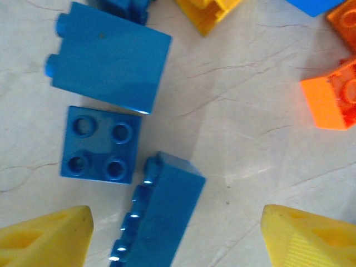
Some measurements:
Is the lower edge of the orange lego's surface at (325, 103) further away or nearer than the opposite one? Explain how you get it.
Normal (right, down, forward): x=-0.88, y=0.46, z=-0.13
Result: Further away
